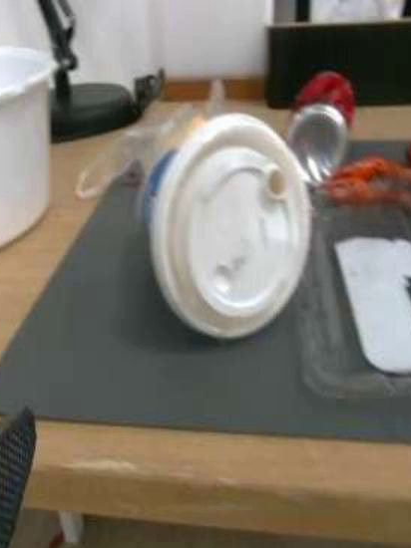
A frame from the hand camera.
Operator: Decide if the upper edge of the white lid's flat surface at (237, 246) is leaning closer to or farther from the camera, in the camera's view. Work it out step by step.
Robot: Normal (right, down, forward): (0.31, 0.18, -0.93)
Result: closer
